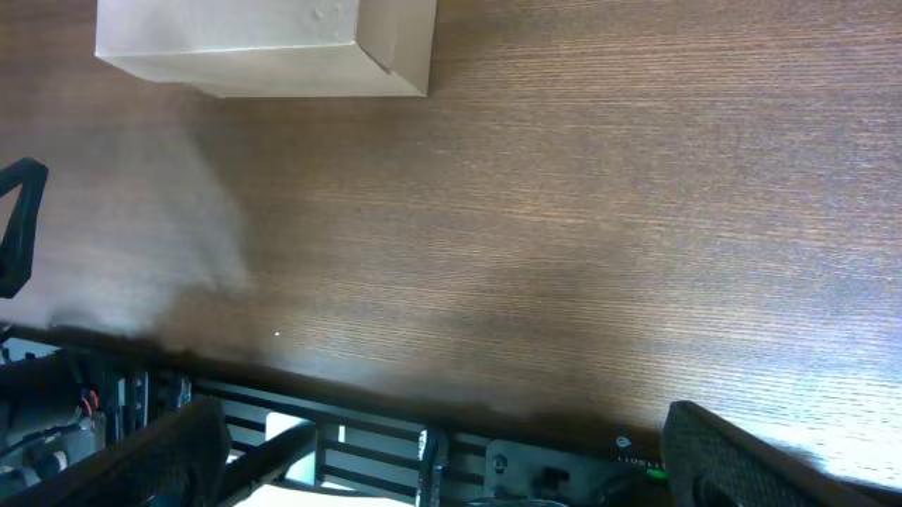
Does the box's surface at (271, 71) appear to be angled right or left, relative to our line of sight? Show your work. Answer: Normal (right, down, forward): (-0.08, 0.99, 0.08)
Result: left
